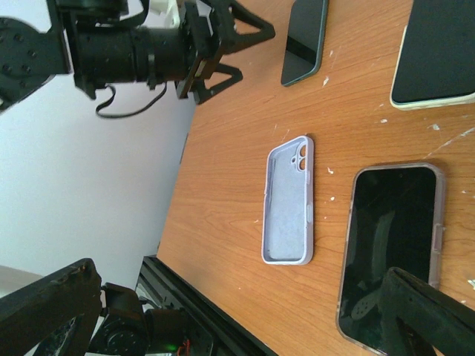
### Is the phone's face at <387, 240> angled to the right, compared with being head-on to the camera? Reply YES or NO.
NO

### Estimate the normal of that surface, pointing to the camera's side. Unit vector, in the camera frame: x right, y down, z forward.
(-0.82, -0.24, -0.52)

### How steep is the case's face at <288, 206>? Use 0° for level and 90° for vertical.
2°

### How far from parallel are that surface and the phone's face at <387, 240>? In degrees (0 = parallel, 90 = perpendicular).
2°

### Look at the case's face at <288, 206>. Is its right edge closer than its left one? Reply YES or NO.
YES

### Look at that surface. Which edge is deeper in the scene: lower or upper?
Upper

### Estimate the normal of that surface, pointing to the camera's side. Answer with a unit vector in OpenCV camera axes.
(-0.83, -0.26, -0.50)

